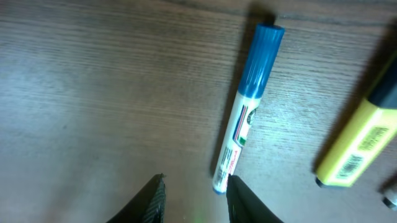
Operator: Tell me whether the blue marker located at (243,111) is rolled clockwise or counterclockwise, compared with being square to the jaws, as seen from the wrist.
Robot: CW
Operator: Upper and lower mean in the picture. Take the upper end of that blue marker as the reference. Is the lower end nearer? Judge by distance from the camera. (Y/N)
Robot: N
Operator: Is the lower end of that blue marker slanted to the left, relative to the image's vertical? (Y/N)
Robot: Y
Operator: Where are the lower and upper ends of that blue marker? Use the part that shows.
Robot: (216,192) and (271,25)
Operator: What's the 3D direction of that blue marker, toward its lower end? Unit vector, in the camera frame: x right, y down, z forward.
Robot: [-0.14, 0.81, 0.56]
